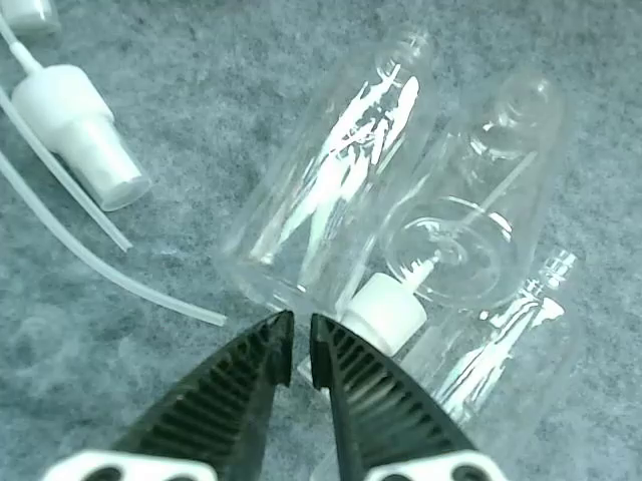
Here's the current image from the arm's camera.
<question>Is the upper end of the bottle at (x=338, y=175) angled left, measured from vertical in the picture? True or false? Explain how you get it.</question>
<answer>Ends: upper (x=418, y=29); lower (x=266, y=307)
Result: false</answer>
